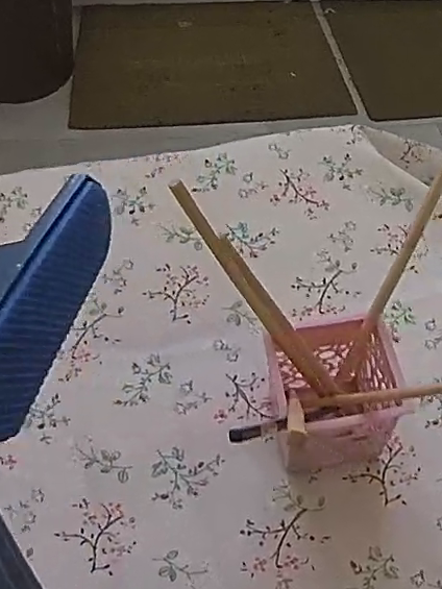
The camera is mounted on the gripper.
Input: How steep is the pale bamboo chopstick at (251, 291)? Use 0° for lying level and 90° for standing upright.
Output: 48°
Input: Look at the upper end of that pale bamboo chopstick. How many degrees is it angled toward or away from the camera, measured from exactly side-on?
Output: Toward the camera by 25°
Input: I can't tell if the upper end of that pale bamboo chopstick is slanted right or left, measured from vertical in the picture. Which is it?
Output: Left
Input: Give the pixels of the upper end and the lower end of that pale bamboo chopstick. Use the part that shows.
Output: (174, 182) and (334, 396)
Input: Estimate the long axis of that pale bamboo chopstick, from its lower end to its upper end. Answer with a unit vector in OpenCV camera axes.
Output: [-0.54, -0.74, -0.39]
